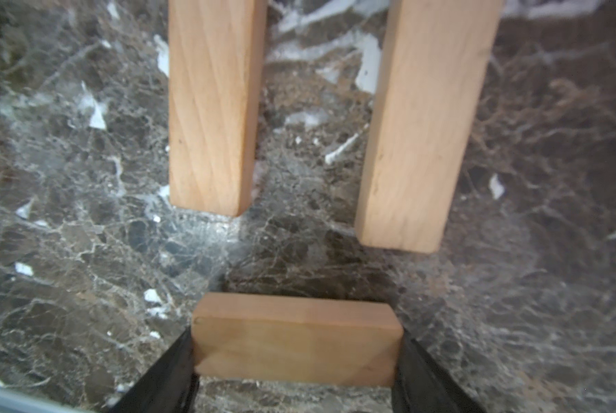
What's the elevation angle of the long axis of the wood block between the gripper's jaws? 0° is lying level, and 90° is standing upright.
5 degrees
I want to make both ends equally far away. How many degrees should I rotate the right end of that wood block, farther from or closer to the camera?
turn it 3 degrees closer to the camera
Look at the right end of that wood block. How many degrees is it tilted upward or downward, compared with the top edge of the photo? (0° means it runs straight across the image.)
4 degrees down
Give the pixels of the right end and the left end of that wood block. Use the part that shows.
(405, 349) and (188, 332)
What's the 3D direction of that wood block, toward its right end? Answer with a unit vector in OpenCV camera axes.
(1.00, 0.07, 0.06)
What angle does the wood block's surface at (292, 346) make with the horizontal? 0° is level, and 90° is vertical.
6 degrees
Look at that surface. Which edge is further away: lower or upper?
lower
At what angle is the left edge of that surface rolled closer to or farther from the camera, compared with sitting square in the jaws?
1 degree farther
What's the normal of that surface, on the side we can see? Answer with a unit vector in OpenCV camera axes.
(0.04, 0.20, -0.98)
